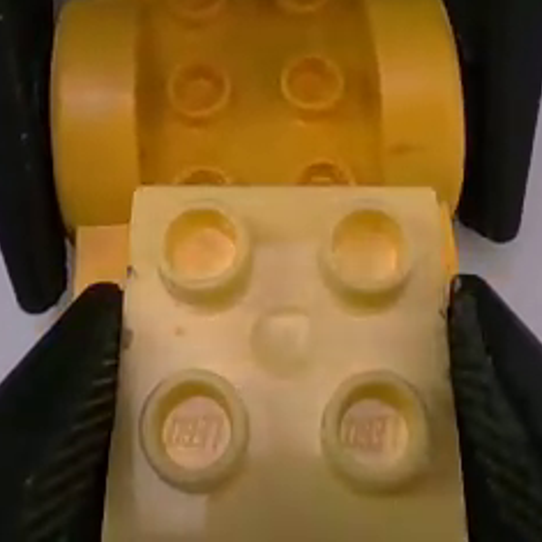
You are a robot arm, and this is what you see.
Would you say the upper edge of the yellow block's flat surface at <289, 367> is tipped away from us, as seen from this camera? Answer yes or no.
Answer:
yes
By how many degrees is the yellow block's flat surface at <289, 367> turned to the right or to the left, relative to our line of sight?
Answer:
to the right by 1°
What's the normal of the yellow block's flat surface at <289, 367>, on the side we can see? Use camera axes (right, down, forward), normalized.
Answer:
[0.00, -0.24, -0.97]
